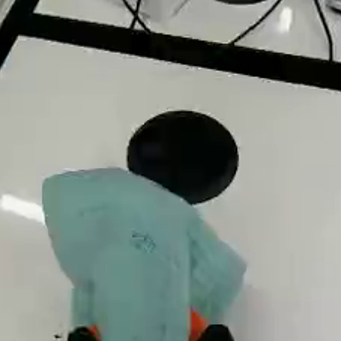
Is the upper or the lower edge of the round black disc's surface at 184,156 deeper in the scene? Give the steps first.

Normal (right, down, forward): (0.02, -0.54, -0.84)
Result: Upper

